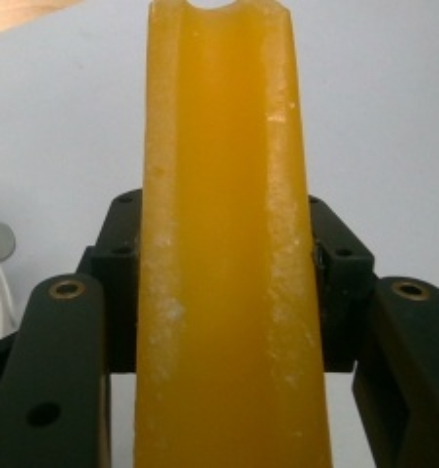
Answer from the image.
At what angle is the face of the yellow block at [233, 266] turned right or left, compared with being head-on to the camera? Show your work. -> Normal (right, down, forward): [0.06, -0.29, -0.95]
Result: Right by 6°
